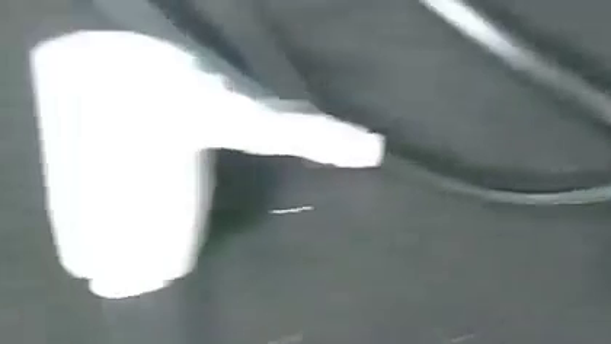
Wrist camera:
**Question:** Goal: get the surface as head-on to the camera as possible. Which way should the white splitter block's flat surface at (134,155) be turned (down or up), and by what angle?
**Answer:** turn it up by 17°

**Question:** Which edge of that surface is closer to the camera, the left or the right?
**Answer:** the right edge

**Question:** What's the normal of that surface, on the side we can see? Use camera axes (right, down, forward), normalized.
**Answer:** x=-0.18, y=0.28, z=-0.94

